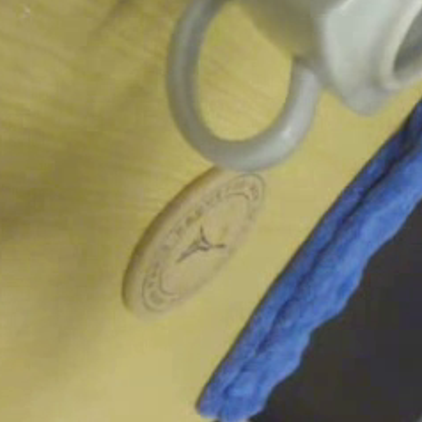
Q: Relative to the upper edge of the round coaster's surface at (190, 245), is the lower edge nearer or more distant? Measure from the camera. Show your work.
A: Normal (right, down, forward): x=0.76, y=0.55, z=-0.35
Result: More distant.
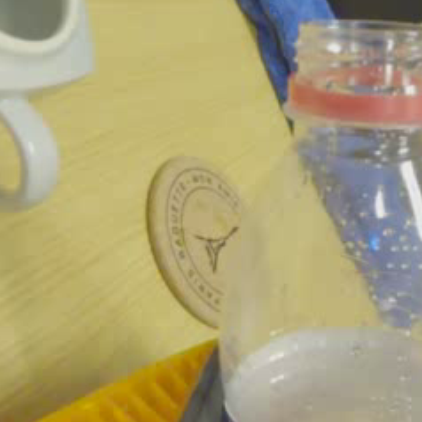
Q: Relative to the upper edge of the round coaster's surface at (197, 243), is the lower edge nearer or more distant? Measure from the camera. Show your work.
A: Normal (right, down, forward): x=0.77, y=-0.39, z=-0.51
Result: Nearer.
